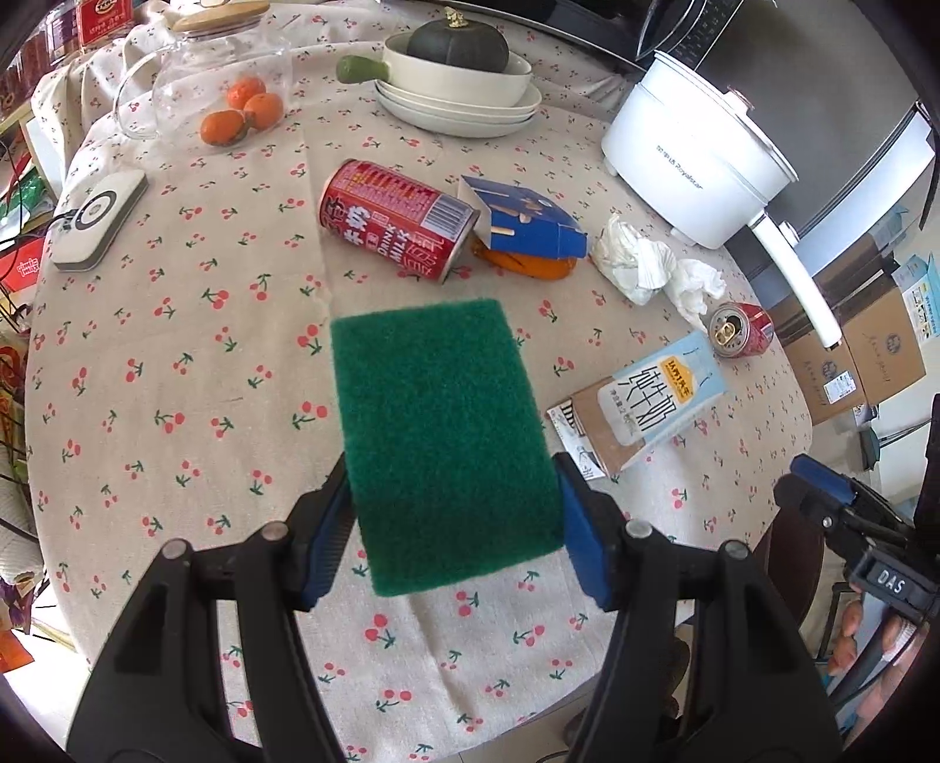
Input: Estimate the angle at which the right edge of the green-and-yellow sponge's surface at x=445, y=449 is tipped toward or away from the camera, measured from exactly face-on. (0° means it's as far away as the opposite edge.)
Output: away by 6 degrees
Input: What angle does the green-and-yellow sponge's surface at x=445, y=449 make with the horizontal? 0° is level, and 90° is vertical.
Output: 9 degrees
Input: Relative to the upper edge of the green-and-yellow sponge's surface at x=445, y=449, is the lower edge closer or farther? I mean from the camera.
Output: closer
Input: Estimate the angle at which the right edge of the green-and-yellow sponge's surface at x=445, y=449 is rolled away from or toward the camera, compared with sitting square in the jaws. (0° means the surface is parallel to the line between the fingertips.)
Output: away by 6 degrees
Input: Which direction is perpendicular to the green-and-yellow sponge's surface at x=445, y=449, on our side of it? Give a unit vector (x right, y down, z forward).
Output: (0.16, -0.37, -0.91)
